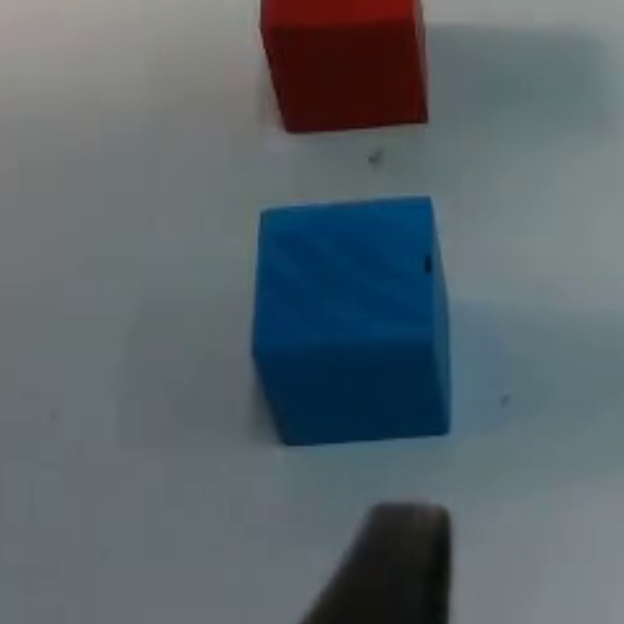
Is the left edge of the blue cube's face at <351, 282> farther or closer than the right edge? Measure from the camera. Farther.
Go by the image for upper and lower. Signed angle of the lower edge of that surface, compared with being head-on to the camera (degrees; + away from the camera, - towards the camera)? -39
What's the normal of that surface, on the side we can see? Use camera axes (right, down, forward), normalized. x=-0.14, y=-0.60, z=-0.78
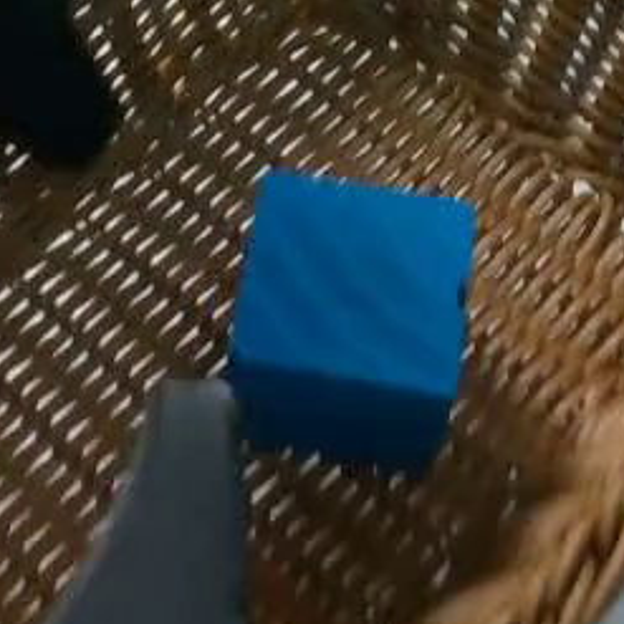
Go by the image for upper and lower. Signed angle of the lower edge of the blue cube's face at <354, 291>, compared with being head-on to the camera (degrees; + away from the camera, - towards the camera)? -27
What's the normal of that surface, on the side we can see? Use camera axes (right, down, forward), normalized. x=0.06, y=-0.43, z=-0.90
